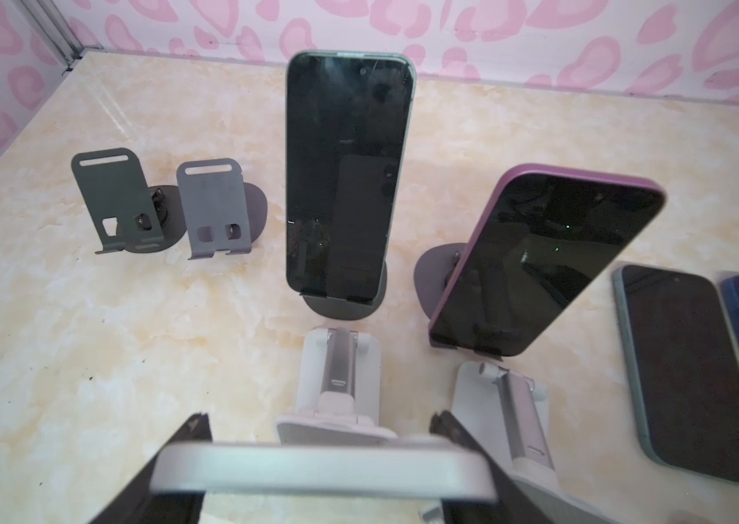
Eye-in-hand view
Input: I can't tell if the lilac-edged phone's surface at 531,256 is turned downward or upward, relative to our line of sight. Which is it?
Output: Downward.
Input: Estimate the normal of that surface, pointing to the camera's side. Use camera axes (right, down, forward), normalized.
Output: (-0.11, 0.69, -0.71)
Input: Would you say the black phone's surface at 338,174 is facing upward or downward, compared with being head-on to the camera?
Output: Downward.
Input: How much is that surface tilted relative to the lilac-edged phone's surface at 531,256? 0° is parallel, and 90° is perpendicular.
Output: 17°.
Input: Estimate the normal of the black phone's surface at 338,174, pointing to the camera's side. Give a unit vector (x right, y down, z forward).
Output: (-0.05, 0.47, -0.88)
